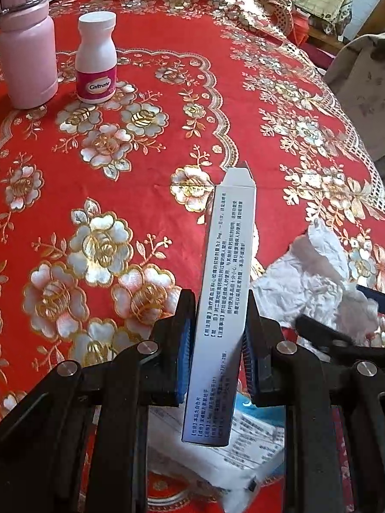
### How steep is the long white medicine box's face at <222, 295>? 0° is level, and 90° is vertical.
18 deg

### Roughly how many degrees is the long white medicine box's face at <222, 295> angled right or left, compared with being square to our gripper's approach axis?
left by 2 deg

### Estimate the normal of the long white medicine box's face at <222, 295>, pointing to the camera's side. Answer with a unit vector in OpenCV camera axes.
(-0.09, -0.24, -0.97)

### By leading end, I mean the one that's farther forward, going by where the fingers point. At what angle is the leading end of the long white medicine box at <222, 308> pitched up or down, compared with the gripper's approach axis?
up by 57 deg

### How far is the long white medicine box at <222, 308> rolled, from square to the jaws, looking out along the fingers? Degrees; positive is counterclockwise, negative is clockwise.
-8

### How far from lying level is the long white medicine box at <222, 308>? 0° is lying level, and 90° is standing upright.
9 deg

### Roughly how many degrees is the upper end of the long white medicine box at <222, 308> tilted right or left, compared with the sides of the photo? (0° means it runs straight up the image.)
right by 7 deg

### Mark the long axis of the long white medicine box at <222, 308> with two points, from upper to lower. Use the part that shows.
<237, 167> and <205, 446>

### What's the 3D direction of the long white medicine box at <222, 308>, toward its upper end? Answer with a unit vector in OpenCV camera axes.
(0.14, -0.96, 0.22)

